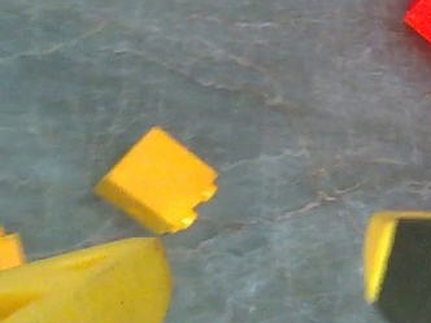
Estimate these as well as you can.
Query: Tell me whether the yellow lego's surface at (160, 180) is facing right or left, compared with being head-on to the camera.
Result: Right
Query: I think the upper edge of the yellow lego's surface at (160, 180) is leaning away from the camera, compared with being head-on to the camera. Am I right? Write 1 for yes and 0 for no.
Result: 1
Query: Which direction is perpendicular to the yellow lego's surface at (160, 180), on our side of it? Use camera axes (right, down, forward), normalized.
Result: x=0.36, y=-0.19, z=-0.91
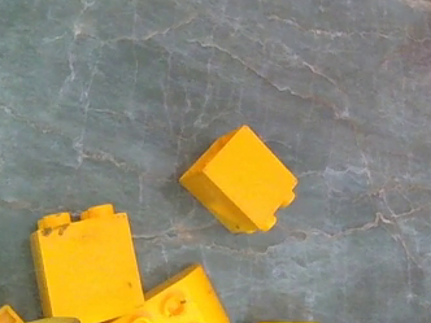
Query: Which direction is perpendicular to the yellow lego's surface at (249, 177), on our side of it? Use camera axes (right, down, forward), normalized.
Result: x=0.40, y=-0.17, z=-0.90
